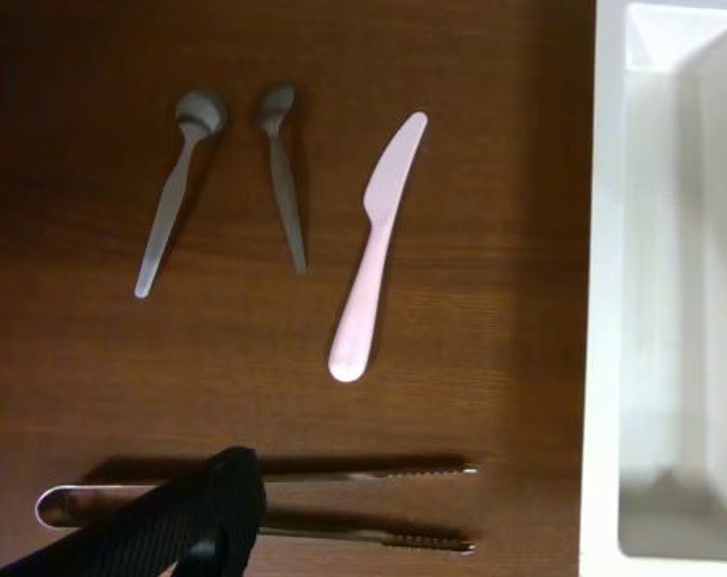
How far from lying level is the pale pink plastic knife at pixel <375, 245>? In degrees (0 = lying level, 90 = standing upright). 1°.
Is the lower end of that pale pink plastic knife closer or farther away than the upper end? Closer.
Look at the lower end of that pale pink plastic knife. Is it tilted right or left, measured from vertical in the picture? Left.
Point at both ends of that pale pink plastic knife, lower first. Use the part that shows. <344, 381> and <408, 108>
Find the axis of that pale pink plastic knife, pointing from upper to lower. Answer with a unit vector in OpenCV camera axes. x=-0.22, y=0.96, z=-0.19
